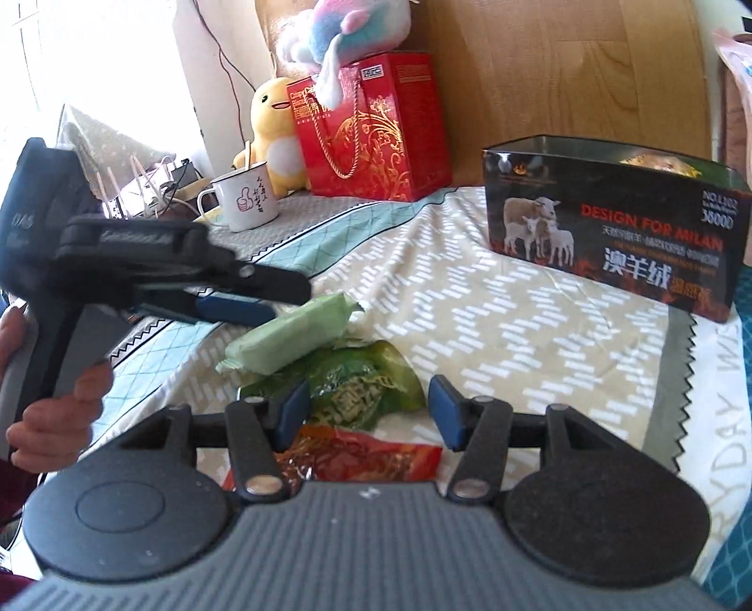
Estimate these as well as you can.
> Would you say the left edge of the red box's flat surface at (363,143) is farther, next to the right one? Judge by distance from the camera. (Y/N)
Y
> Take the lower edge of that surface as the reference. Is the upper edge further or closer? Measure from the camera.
Closer
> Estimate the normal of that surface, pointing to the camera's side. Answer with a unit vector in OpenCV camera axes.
(-0.63, 0.52, -0.58)
